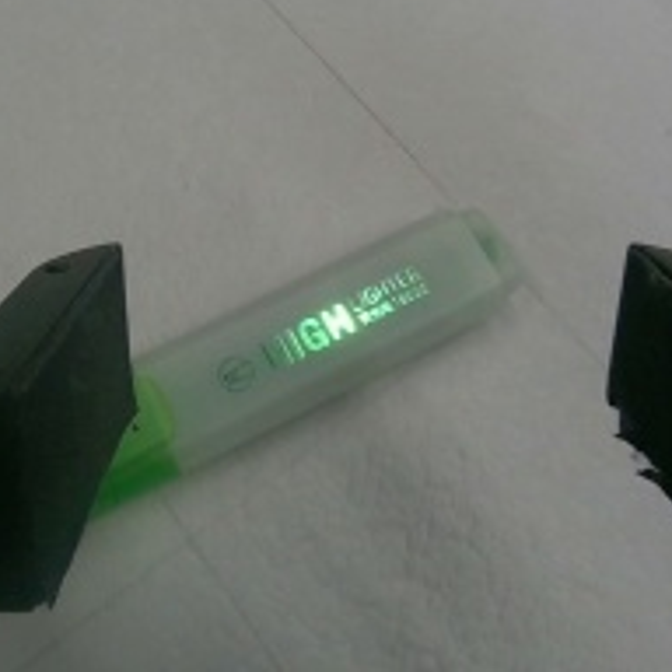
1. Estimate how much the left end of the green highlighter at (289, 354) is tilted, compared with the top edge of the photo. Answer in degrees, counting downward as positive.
30
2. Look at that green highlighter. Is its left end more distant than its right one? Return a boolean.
false
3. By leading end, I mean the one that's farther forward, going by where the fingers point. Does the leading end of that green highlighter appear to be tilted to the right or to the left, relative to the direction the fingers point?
right
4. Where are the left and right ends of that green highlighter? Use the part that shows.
(71, 478) and (498, 236)
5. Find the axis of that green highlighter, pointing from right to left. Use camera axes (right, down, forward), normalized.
(-0.84, 0.48, -0.24)
